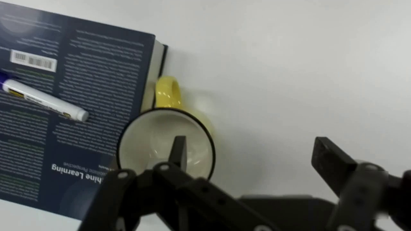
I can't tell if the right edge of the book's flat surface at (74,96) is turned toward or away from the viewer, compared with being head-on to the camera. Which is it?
toward the viewer
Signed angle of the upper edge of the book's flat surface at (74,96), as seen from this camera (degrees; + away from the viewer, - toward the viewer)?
-3
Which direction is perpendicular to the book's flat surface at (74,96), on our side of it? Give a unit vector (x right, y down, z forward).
x=-0.10, y=0.12, z=-0.99
